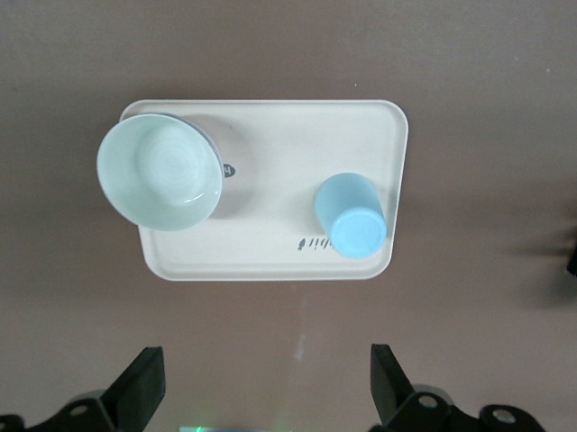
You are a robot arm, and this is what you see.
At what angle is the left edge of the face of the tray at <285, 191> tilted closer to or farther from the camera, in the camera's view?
0 degrees
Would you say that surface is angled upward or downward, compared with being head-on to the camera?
down
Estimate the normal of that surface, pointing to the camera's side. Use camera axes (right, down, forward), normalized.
(0.01, 0.41, -0.91)
